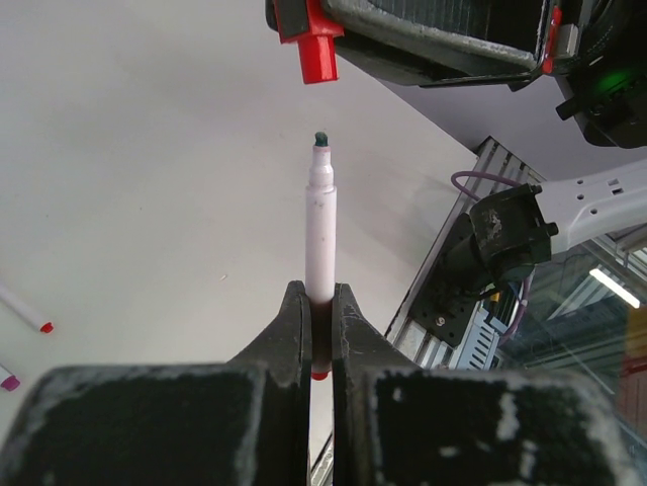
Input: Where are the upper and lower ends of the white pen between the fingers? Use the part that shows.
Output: (322, 132) and (321, 379)
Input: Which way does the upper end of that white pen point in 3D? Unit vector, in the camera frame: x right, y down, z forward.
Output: (0.01, -0.93, -0.36)
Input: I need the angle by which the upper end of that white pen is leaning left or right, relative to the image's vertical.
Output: 0 degrees
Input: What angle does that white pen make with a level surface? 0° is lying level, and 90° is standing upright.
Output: 47 degrees
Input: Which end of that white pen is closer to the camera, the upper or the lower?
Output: upper
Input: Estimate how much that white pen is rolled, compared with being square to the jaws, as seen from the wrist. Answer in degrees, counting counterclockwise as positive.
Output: -1
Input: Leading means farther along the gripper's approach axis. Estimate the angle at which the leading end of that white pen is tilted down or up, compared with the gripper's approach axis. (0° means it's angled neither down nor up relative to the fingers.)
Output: 61 degrees up
